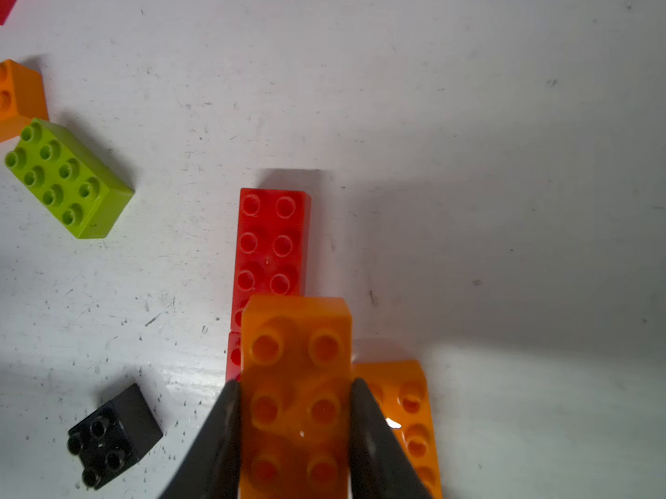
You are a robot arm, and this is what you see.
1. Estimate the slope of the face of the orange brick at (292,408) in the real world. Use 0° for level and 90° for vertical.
12 deg.
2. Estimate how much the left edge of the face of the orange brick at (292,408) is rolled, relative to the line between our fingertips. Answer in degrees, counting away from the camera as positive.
-1
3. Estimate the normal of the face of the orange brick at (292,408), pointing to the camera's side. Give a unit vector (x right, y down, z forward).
x=0.13, y=-0.01, z=-0.99
